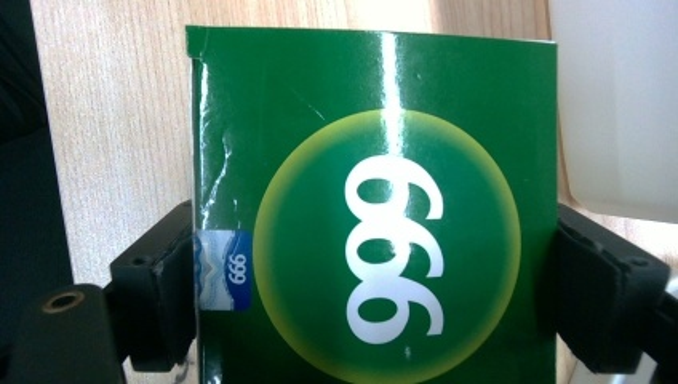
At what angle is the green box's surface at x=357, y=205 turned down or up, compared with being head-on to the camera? down by 4°
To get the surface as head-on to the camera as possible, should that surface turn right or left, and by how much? turn it left by 7°
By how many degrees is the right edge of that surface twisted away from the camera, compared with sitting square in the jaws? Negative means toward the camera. 4
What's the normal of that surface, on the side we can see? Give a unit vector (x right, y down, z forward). x=0.07, y=0.03, z=-1.00
